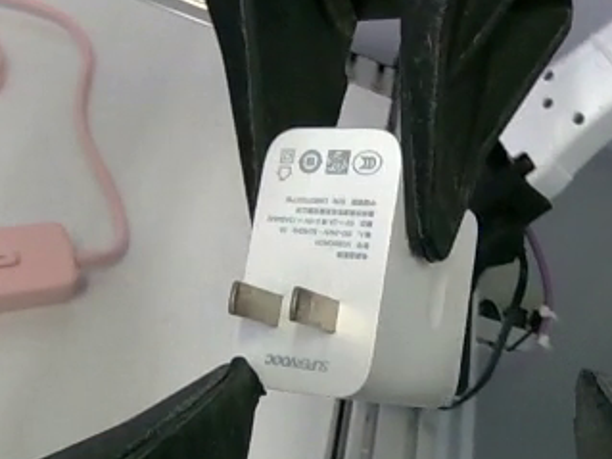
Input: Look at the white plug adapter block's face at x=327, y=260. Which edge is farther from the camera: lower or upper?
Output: The upper edge.
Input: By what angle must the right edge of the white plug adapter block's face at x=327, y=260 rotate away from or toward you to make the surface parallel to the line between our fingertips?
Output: Turn it 17° away from me.
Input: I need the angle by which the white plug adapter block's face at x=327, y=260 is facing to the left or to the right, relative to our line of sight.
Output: 26° to the left.
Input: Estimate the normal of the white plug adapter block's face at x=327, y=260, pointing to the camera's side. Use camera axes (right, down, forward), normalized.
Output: [-0.45, -0.26, -0.85]
